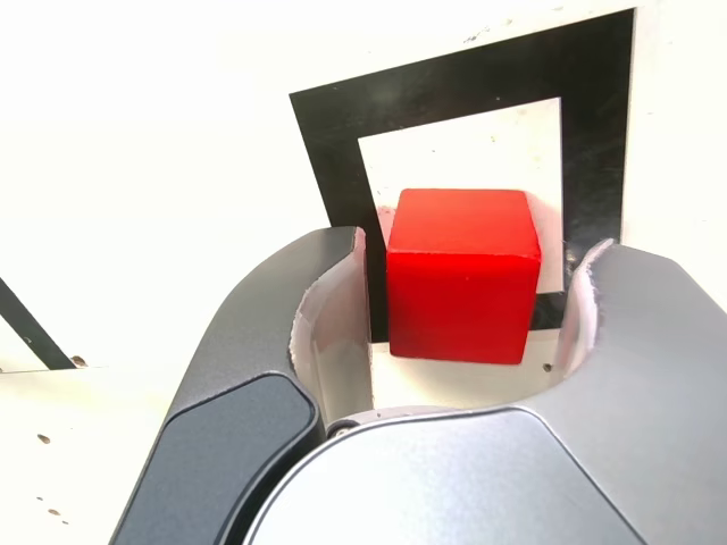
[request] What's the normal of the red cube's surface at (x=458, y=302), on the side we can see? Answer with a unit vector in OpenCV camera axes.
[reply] [-0.20, 0.51, -0.84]
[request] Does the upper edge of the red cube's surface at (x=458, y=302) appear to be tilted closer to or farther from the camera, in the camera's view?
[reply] closer
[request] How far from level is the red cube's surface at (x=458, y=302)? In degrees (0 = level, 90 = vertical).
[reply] 4°
